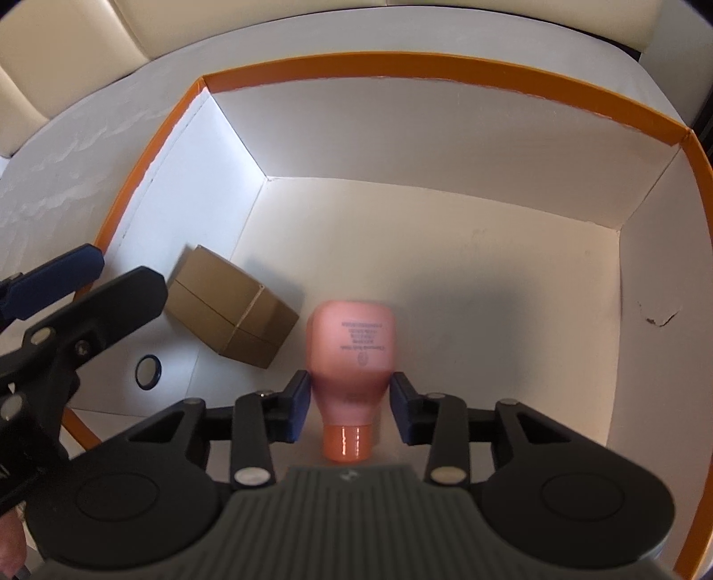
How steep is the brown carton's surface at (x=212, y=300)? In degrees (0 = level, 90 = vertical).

1 deg.

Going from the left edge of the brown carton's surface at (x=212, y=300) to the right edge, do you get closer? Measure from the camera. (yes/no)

Yes.

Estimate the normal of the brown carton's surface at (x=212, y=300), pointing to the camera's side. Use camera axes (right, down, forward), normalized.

x=-0.16, y=-0.35, z=-0.92

